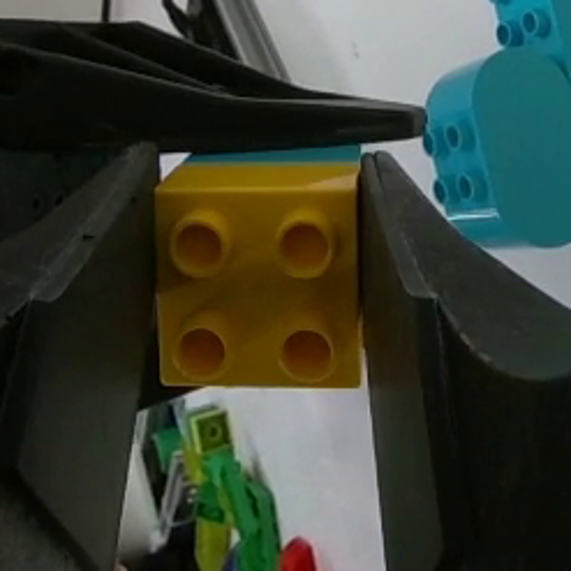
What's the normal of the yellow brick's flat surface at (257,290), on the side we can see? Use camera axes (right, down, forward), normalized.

(-0.11, 0.39, -0.91)

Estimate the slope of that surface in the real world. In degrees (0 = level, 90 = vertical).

62 degrees

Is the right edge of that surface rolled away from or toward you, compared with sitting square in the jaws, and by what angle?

5 degrees toward

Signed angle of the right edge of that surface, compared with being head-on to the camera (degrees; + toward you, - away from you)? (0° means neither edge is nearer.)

9

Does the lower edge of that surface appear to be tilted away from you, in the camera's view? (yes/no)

yes

